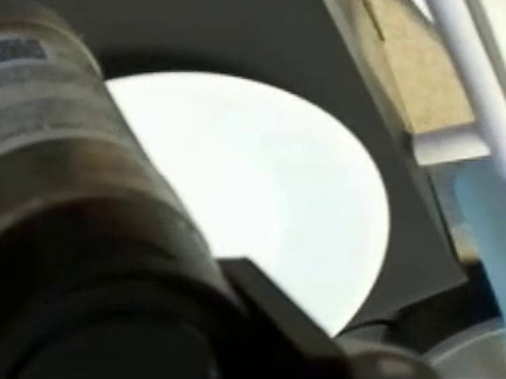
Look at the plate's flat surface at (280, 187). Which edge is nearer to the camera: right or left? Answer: left
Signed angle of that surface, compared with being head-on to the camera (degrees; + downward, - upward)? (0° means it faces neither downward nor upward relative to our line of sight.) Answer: 46
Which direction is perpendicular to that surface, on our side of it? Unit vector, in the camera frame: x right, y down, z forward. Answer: x=0.16, y=0.70, z=-0.69
